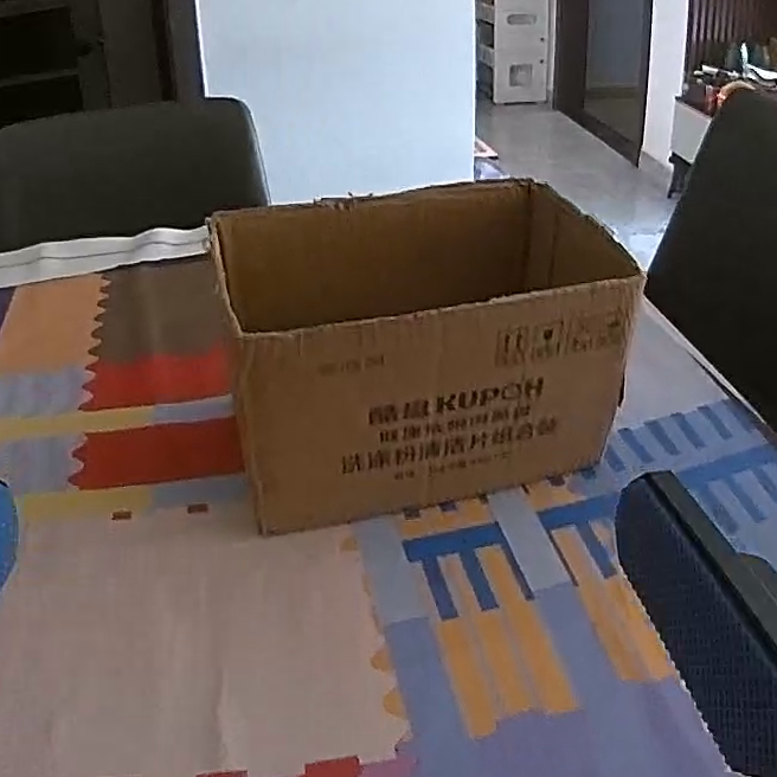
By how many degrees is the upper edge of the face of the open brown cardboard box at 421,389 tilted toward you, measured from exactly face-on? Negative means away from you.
41
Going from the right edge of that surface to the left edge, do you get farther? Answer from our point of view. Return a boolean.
false
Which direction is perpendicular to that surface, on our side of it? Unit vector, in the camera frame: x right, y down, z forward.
[0.25, 0.62, -0.74]
